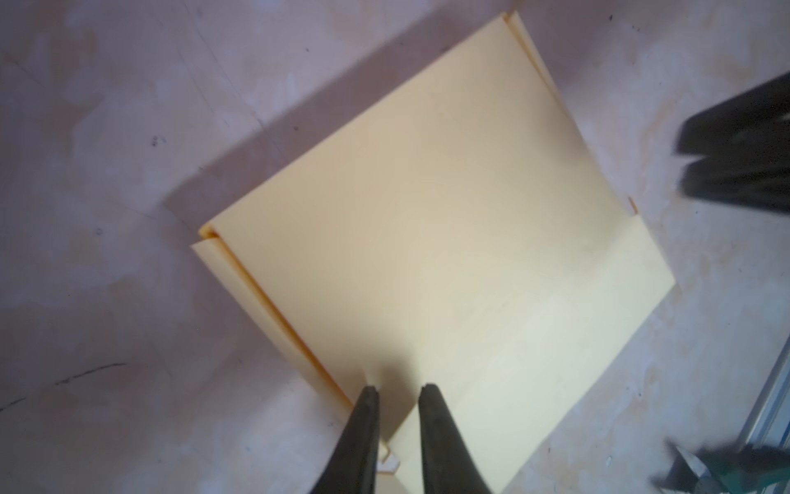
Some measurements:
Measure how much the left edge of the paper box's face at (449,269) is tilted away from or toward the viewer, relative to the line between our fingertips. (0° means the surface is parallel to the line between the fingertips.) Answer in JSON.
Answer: {"direction": "toward", "degrees": 14}
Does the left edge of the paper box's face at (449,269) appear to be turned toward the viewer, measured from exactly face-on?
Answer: yep
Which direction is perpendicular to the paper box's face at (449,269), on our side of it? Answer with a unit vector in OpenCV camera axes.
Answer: (0.23, -0.02, -0.97)
